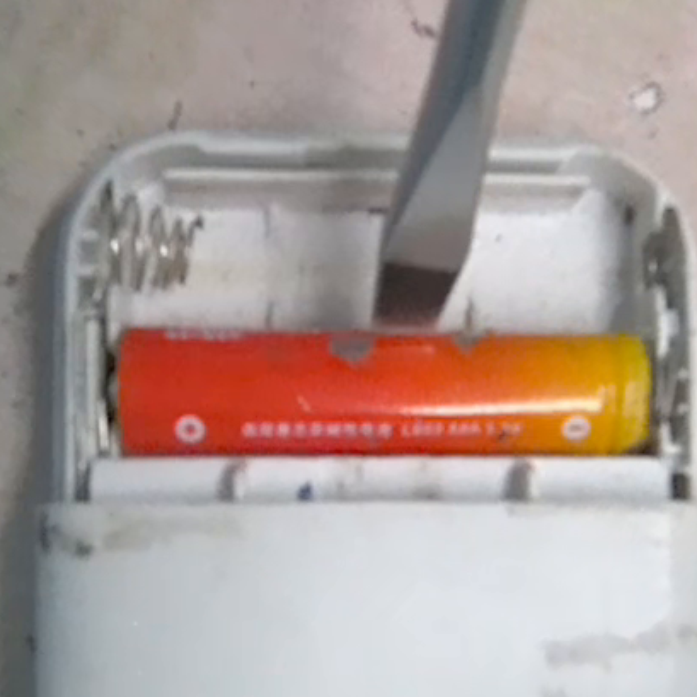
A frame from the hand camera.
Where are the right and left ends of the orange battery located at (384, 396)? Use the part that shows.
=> (651, 401) and (116, 392)
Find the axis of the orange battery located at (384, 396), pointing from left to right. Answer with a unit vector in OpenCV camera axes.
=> [1.00, 0.02, 0.02]
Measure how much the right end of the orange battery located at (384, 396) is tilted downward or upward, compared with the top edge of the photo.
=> 1° down
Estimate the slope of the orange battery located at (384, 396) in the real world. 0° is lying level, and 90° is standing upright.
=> 3°
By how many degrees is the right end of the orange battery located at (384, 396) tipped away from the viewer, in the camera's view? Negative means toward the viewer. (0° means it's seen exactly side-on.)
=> 3
